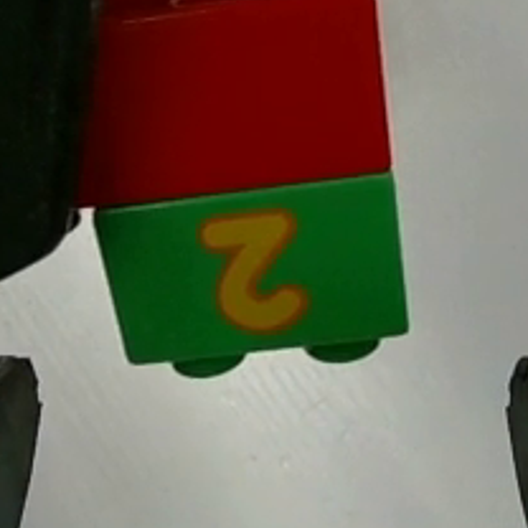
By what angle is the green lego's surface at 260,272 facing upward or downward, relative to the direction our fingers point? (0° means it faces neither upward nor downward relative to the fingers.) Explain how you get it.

Normal (right, down, forward): x=-0.06, y=0.44, z=-0.90
Fingers: x=0.01, y=-0.77, z=0.64
Result: 24° up.

